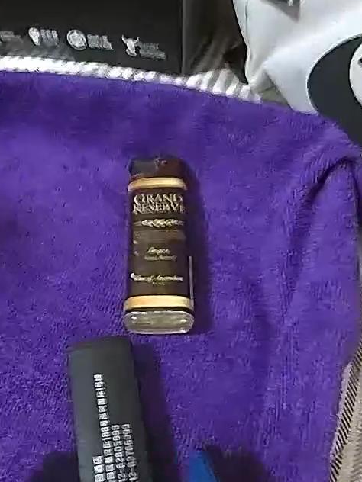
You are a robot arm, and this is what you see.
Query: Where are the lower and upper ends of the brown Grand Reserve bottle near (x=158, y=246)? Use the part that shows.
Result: (x=162, y=334) and (x=153, y=159)
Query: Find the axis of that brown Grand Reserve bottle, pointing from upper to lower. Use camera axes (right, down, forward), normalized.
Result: x=0.06, y=0.77, z=-0.64
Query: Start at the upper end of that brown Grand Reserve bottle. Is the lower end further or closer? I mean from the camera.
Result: closer
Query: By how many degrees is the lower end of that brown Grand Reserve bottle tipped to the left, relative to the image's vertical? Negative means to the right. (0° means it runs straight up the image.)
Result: -3
